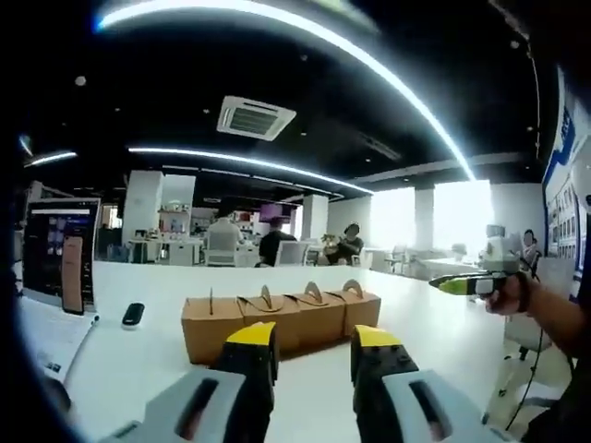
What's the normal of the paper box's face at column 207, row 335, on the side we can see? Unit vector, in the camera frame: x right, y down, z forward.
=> [0.44, -0.02, -0.90]
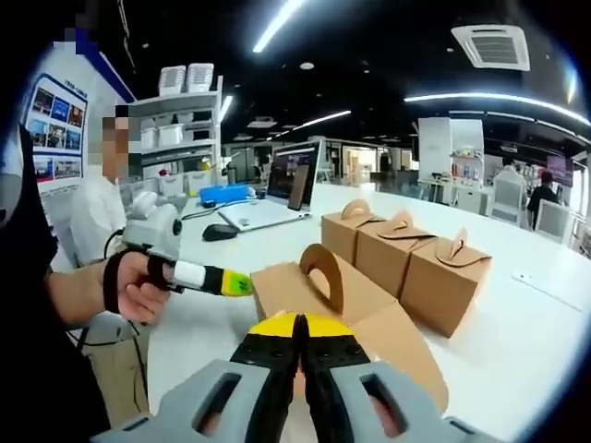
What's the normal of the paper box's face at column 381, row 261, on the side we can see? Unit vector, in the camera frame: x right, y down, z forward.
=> [-0.90, 0.16, -0.40]
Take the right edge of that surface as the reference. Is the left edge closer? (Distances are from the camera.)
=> No
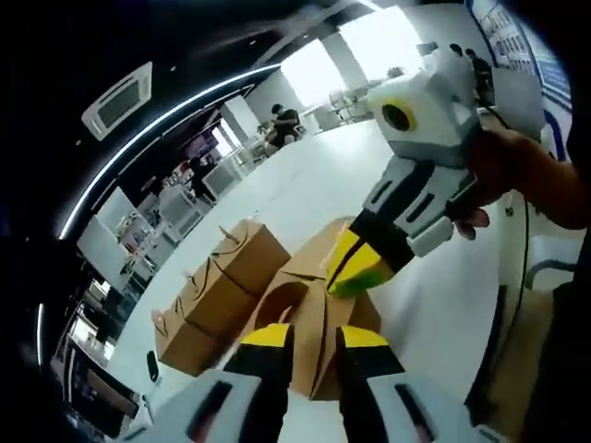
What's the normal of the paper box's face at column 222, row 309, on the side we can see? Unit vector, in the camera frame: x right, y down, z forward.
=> [0.62, 0.09, -0.78]
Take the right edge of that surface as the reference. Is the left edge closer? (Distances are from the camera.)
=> Yes
